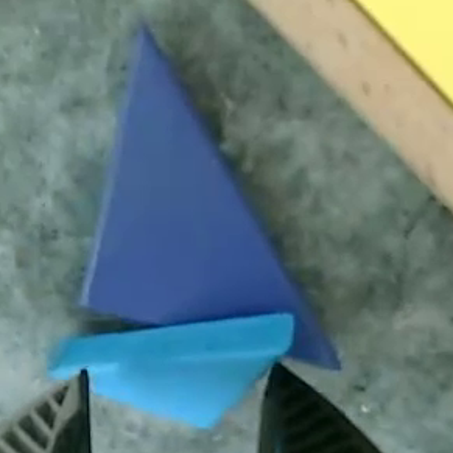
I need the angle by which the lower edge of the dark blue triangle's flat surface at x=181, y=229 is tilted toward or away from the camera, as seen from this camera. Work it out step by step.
Normal (right, down, forward): [-0.02, 0.23, -0.97]
Result: away by 14 degrees
